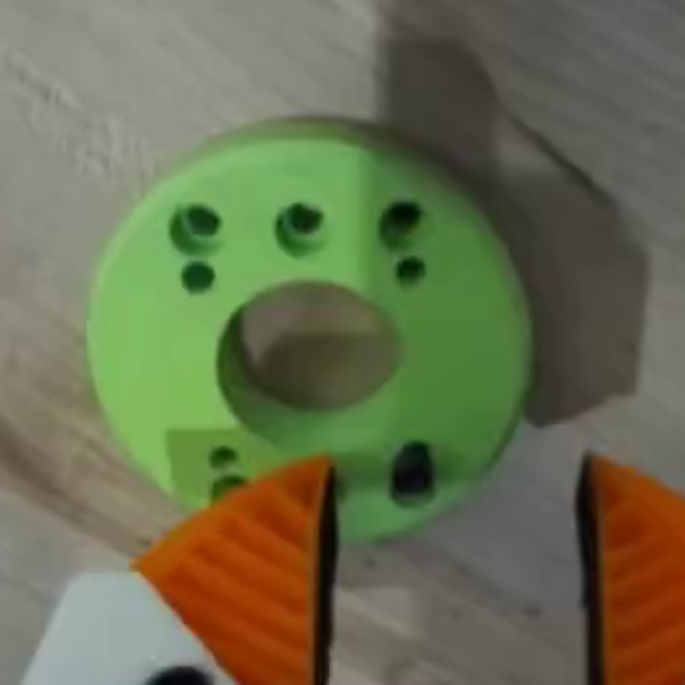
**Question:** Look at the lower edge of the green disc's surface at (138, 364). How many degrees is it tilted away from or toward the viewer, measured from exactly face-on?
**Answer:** 26 degrees away

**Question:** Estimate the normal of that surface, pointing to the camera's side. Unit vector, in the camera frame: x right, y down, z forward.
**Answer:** (-0.04, 0.41, -0.91)

